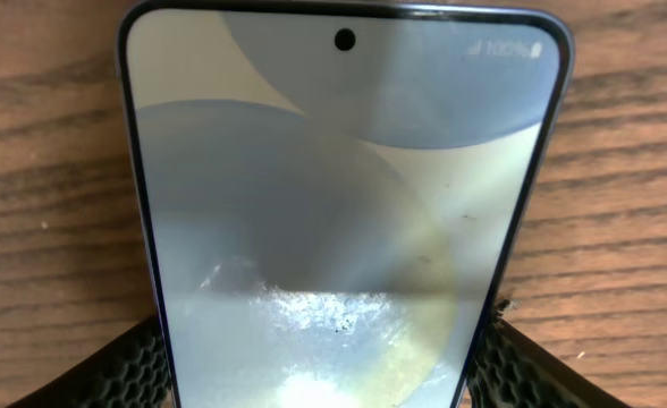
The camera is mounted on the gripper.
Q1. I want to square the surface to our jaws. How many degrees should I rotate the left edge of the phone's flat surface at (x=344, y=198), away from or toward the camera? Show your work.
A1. Normal (right, down, forward): [0.06, 0.45, -0.89]
Line between the fingertips: [1.00, 0.01, 0.08]
Result: 0°

